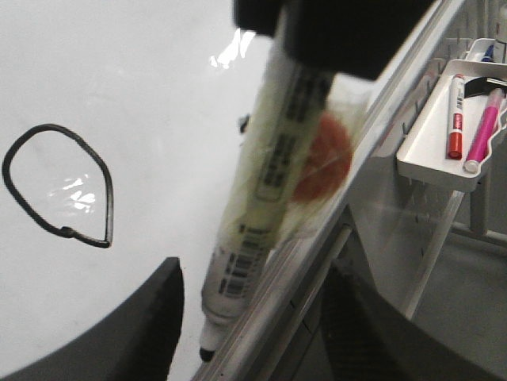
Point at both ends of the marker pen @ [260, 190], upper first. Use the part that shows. [312, 26] and [206, 361]
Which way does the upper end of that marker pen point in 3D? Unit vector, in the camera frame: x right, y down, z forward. [0.24, -0.79, -0.57]
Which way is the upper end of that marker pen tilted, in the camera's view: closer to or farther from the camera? closer
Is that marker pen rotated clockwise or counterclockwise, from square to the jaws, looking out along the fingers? CW
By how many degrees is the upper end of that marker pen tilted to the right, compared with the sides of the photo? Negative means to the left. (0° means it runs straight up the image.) 18
